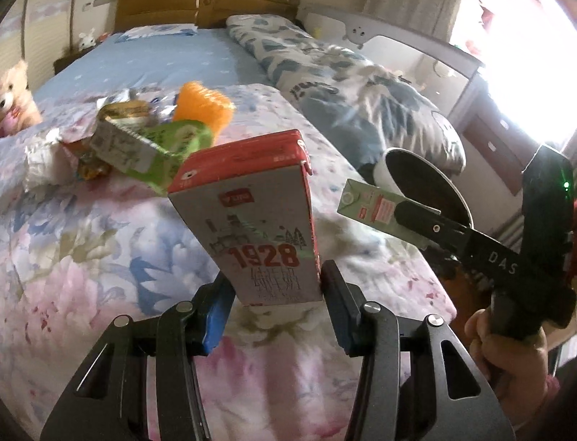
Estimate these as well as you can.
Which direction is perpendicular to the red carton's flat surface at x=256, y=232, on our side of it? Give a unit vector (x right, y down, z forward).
[0.04, 0.68, -0.74]
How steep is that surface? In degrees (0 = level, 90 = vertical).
80°
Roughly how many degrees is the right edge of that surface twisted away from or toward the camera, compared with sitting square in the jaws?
0°
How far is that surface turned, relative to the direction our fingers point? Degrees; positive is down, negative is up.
24
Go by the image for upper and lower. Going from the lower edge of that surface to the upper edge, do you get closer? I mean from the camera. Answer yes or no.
Yes
